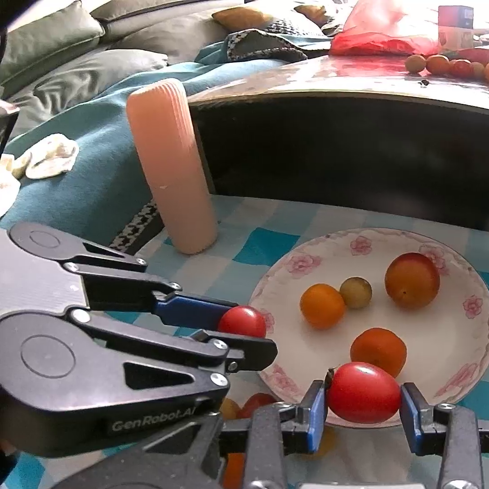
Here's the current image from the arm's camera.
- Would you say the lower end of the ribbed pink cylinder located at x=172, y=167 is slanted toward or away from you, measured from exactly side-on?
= Away
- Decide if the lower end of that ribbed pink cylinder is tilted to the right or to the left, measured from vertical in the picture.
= Right
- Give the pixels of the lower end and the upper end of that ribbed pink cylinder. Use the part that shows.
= x=200, y=251 and x=152, y=83
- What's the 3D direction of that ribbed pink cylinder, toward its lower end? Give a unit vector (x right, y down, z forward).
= [0.22, 0.78, 0.59]
